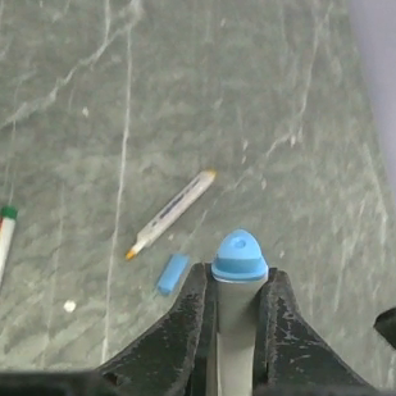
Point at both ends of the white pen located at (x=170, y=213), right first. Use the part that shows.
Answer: (x=213, y=170) and (x=125, y=257)
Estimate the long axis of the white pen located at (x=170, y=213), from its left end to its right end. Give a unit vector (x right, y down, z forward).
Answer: [0.53, -0.54, 0.65]
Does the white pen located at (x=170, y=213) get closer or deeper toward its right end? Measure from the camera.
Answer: Deeper.
